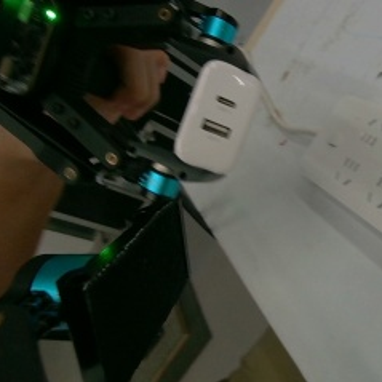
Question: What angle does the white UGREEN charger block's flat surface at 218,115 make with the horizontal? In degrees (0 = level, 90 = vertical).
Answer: 70°

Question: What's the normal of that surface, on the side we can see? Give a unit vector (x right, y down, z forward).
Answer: (0.00, 0.19, -0.98)

